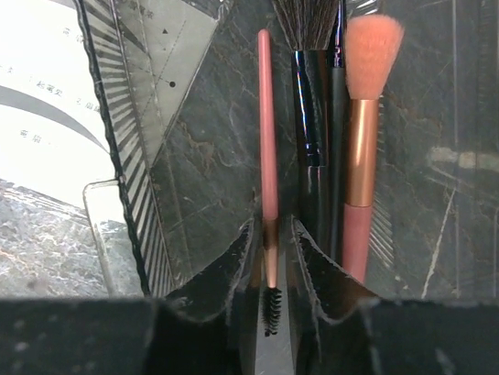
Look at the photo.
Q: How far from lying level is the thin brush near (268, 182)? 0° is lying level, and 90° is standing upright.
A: 2°
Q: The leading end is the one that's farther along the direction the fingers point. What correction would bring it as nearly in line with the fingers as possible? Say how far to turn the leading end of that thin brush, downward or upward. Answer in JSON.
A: {"turn": "down", "degrees": 52}
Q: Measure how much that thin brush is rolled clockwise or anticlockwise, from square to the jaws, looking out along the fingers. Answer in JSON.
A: {"direction": "anticlockwise", "degrees": 2}
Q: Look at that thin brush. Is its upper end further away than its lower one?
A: Nope
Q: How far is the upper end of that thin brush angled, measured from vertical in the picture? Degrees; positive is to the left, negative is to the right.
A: 2
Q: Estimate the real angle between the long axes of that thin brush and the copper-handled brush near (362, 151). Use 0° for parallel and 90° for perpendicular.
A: 4°
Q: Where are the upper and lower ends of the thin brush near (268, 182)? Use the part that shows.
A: (263, 29) and (274, 335)
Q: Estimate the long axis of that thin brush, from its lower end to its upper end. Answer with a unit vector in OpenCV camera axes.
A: [-0.04, -0.97, -0.23]
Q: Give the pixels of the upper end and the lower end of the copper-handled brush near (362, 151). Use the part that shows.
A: (370, 15) and (354, 281)
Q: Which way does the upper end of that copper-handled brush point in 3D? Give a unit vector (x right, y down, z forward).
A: [-0.02, -0.95, -0.30]
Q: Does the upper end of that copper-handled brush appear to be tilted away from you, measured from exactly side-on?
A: Nope
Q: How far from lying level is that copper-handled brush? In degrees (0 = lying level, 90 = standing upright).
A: 2°
